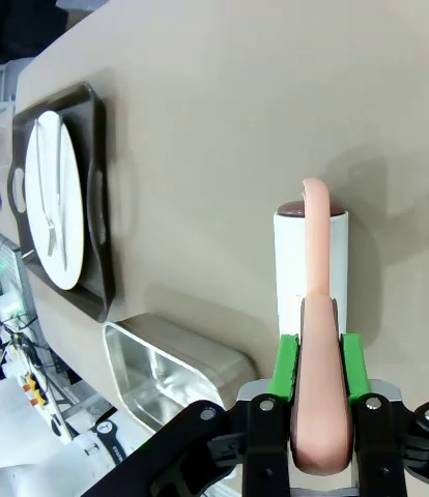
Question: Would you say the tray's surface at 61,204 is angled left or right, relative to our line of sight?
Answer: left

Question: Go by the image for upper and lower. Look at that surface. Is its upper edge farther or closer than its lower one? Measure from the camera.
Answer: closer

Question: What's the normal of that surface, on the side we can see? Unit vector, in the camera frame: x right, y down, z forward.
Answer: [-0.71, 0.25, -0.65]

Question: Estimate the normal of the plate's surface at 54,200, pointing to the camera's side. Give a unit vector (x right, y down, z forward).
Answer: [-0.72, 0.26, -0.65]

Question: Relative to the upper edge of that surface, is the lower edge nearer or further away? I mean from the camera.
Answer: further away

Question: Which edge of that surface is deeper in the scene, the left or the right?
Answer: left

